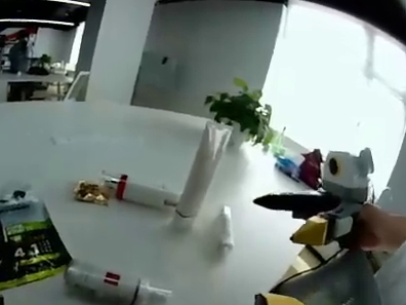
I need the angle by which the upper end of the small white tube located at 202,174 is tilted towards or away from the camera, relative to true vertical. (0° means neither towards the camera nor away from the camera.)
away from the camera by 2°
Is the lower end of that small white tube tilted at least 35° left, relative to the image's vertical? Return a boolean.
false
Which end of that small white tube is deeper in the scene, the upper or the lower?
the lower end
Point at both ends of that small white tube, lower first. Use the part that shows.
181,223 and 220,123
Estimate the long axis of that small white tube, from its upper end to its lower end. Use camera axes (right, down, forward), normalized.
(-0.34, 0.91, 0.23)
